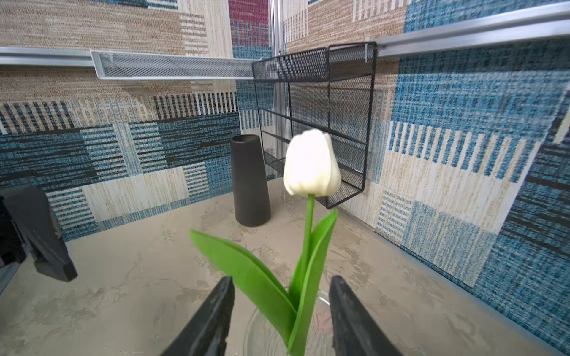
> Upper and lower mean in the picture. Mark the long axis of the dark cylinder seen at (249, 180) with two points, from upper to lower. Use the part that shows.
(245, 134) and (252, 226)
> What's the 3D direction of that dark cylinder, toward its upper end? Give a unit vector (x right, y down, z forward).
[-0.02, -0.93, -0.36]
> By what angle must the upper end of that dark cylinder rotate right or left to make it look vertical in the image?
Turn it right by 5 deg.
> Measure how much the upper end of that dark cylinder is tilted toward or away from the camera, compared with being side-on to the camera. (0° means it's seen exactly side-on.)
Toward by 22 deg.
